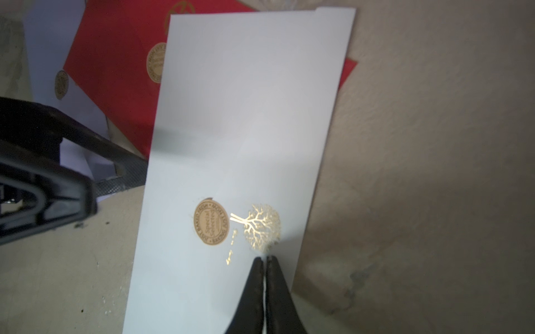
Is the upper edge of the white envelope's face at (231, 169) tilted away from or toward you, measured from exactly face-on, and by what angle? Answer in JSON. {"direction": "toward", "degrees": 2}
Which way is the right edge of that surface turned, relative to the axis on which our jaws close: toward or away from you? toward
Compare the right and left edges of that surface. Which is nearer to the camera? right
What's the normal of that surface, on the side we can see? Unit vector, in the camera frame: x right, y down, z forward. [-0.34, 0.01, -0.94]
